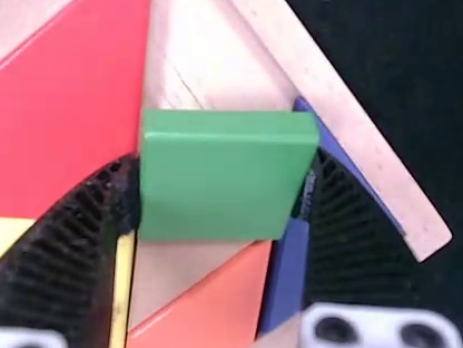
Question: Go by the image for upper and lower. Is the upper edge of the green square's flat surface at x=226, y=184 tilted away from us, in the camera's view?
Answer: No.

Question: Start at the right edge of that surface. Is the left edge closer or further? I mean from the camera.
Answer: Closer.

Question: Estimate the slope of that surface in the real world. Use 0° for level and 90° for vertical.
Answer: 20°.

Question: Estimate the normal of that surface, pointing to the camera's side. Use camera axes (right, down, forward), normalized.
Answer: x=0.12, y=0.67, z=-0.73

